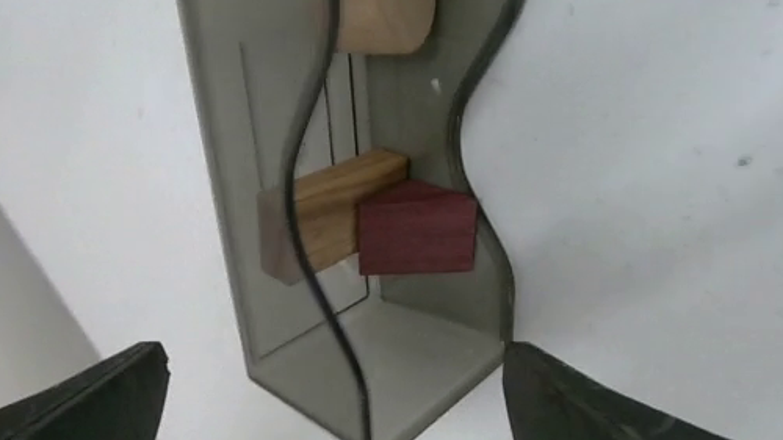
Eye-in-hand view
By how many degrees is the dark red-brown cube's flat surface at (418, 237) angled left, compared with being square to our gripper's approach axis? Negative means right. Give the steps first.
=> Normal (right, down, forward): [-0.03, 0.29, -0.96]
Fingers: [-0.04, -0.70, 0.71]
Result: 5
